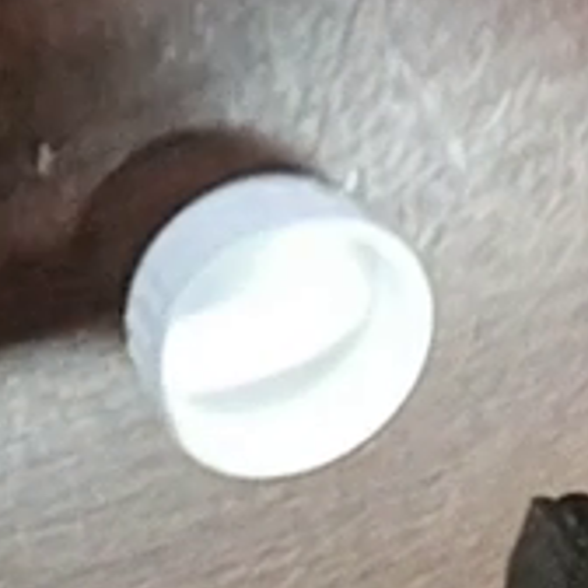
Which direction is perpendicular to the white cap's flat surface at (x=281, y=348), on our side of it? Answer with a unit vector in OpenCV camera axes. x=0.46, y=0.38, z=-0.81
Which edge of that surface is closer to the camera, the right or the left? Left
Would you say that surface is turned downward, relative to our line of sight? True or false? True
